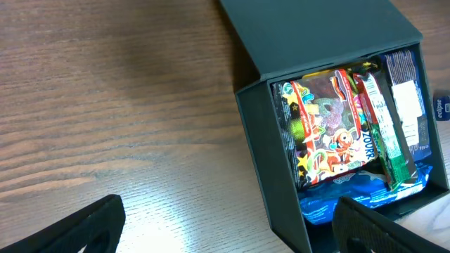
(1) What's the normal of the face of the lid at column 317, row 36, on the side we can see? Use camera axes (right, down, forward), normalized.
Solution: (0.10, -0.42, -0.90)
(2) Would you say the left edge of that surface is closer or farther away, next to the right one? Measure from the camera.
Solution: closer
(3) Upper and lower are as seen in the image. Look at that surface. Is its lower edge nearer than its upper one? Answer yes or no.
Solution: yes
